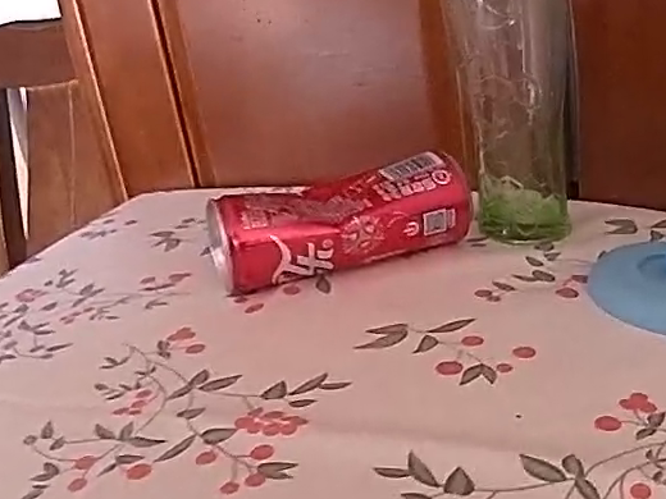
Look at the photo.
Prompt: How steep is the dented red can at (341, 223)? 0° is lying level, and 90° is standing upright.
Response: 0 degrees.

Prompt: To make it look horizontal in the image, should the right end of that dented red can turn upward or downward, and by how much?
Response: Turn it down by 13 degrees.

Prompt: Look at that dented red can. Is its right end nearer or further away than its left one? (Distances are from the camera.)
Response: Further away.

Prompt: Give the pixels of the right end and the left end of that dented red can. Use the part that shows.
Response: (471, 195) and (212, 256)

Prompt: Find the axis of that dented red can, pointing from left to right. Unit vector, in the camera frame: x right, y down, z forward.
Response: [0.94, -0.25, 0.25]

